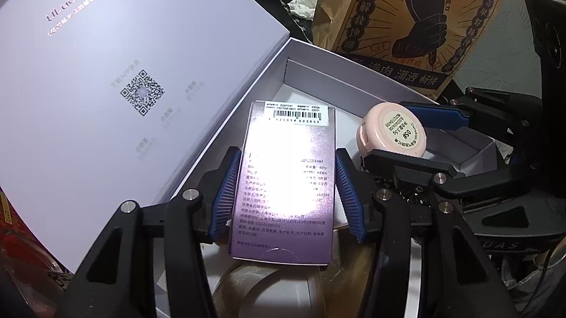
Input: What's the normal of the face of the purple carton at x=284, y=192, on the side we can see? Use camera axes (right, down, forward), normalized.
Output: (0.02, -0.30, -0.95)
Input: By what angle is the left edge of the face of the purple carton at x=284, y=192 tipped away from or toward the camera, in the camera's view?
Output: Toward the camera by 1 deg
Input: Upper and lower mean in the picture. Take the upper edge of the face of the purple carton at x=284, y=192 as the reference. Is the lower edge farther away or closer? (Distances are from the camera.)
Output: Closer
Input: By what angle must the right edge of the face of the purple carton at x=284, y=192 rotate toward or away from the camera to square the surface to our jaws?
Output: Turn it toward the camera by 1 deg
